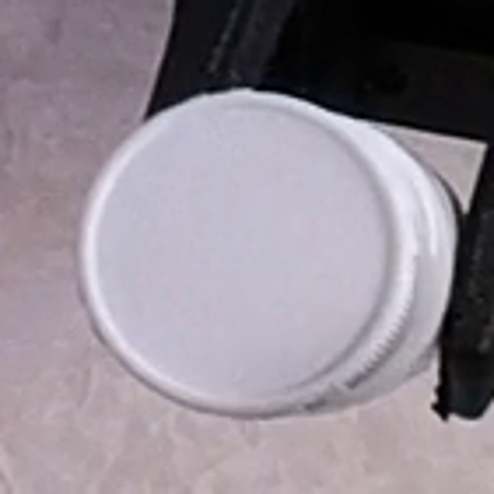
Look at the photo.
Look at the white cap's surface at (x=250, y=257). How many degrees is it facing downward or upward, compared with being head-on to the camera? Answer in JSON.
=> {"direction": "up", "degrees": 4}
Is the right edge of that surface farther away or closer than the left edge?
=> Closer.
